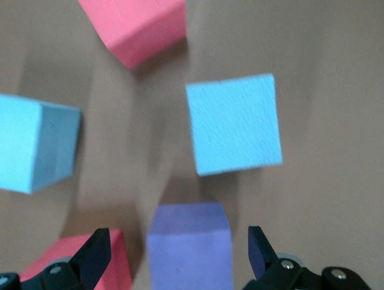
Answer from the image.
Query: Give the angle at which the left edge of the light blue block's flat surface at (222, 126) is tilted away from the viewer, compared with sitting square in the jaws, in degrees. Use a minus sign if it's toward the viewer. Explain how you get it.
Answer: Normal (right, down, forward): [0.01, 0.04, -1.00]
Line between the fingertips: [1.00, -0.01, 0.00]
Result: -1
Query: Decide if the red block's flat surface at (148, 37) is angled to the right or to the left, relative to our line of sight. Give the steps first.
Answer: Normal (right, down, forward): [0.51, 0.86, 0.06]
Result: right
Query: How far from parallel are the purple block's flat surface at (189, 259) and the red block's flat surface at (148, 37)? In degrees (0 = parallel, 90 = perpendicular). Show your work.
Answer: Normal (right, down, forward): [0.03, 0.07, -1.00]
Other normal: [0.51, 0.86, 0.06]
Result: 89 deg
